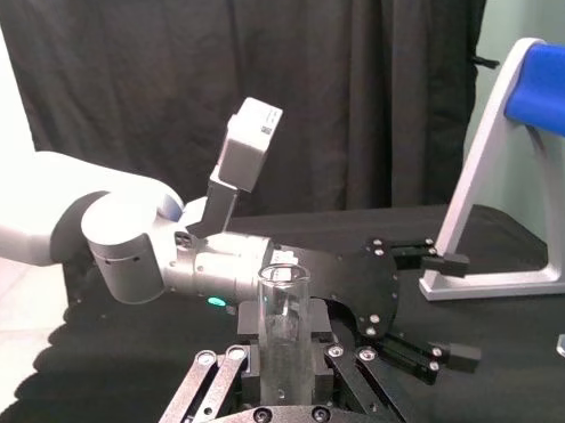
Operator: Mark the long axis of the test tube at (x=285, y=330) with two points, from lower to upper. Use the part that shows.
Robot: (x=289, y=405) and (x=281, y=263)
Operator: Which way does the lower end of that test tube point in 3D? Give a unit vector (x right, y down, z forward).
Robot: (0.05, 1.00, -0.05)
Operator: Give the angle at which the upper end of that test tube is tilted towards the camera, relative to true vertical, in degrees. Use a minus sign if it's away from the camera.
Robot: -28
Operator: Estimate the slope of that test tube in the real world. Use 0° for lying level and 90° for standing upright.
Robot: 62°
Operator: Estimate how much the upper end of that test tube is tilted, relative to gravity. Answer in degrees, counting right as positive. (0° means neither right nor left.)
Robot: 0
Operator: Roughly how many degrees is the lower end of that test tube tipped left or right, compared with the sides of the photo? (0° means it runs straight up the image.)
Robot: 3° right
